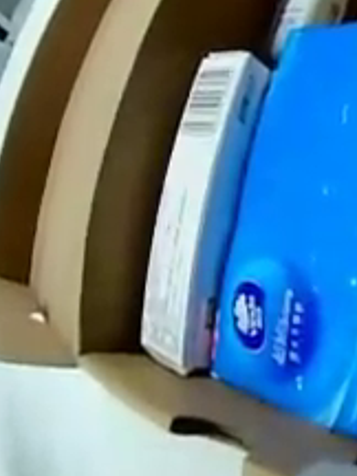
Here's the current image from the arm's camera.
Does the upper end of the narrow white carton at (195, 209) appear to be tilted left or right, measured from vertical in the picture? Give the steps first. Ends: upper (242, 50); lower (174, 374)
Result: Right
